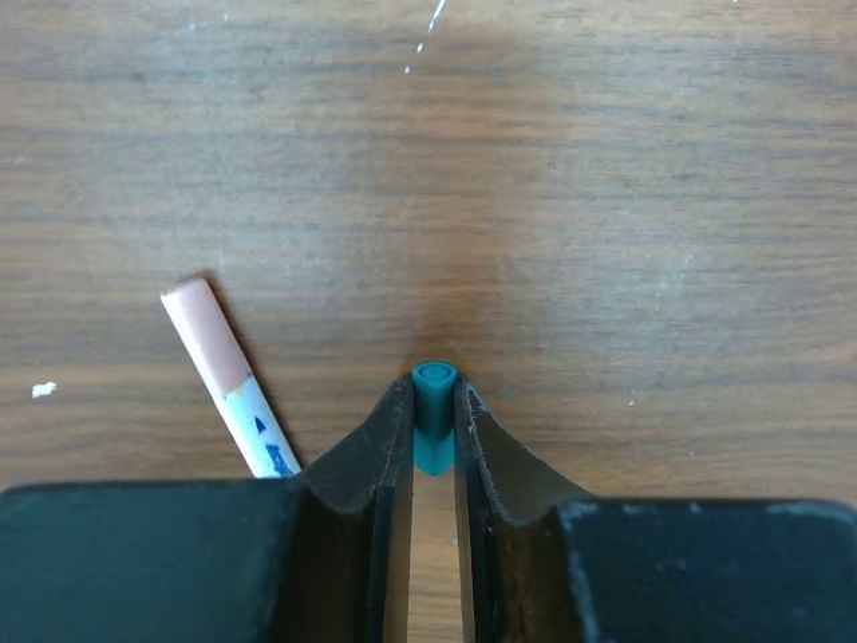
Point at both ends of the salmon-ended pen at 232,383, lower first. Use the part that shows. 282,481 and 181,282
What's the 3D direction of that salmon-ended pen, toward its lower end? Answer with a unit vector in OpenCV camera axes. x=0.30, y=0.89, z=0.33
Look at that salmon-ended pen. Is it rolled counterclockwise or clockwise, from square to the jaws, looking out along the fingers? CCW
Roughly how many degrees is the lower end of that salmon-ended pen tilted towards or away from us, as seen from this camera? 18° away
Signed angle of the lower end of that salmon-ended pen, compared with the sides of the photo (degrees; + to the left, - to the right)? -27
